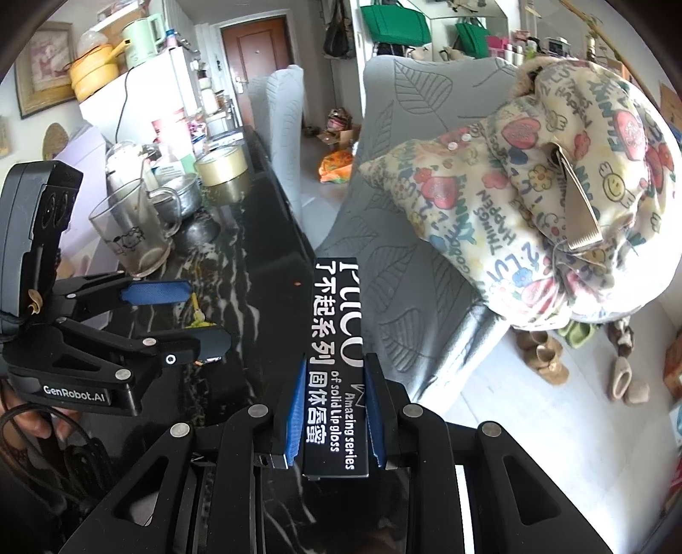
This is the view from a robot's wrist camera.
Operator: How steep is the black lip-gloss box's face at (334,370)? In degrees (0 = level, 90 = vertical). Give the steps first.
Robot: Normal (right, down, forward): [0.01, -0.66, -0.75]
Up: [-0.10, -0.70, -0.71]
Result: 7 deg
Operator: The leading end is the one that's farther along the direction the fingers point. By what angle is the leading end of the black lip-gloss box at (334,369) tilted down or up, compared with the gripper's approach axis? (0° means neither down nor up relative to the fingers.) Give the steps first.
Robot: Ends: upper (333,257); lower (334,478)
Axis, lower to upper (right, down, forward): [-0.02, -0.75, 0.66]
Fingers: [-0.02, -0.20, 0.98]
Result: 37 deg up
